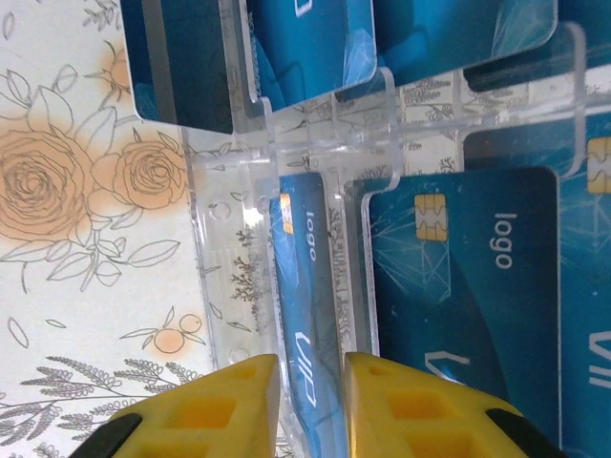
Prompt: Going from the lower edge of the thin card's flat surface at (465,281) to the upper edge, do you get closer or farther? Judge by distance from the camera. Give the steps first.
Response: Normal (right, down, forward): [-0.71, 0.15, -0.69]
Result: Closer

